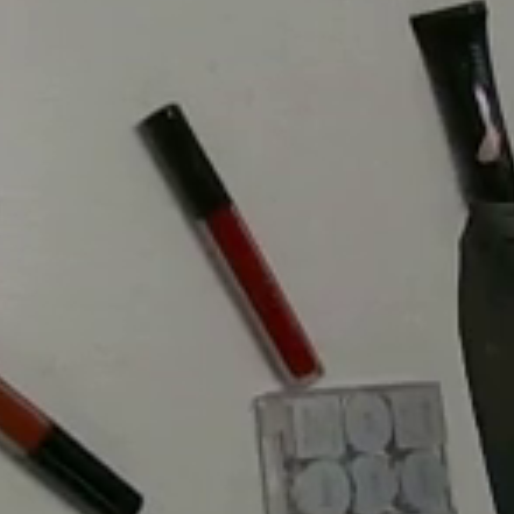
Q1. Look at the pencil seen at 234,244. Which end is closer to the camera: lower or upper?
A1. Upper

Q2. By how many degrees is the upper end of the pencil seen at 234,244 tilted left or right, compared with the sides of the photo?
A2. 30° left

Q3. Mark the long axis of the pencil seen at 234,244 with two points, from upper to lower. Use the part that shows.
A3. 157,111 and 313,381

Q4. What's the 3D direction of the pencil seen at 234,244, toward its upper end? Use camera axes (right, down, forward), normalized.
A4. x=-0.49, y=-0.86, z=-0.16

